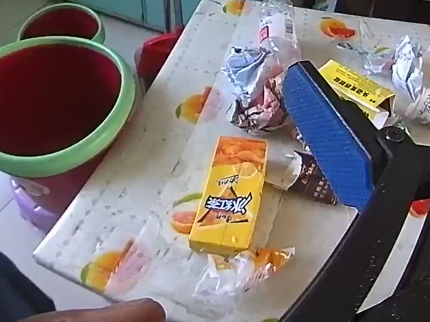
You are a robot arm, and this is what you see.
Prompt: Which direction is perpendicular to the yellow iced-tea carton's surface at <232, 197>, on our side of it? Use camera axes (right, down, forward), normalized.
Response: x=0.05, y=-0.50, z=-0.86

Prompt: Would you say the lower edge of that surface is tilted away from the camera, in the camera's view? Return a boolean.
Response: false

